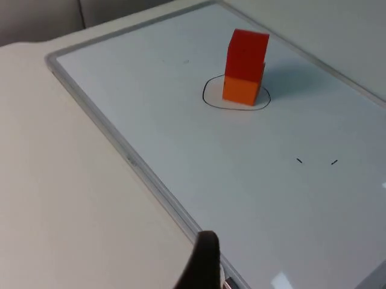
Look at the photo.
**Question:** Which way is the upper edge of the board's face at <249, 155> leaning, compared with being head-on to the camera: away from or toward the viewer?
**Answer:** Away.

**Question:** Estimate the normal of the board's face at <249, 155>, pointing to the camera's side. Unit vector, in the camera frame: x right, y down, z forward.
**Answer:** (0.03, -0.68, -0.73)

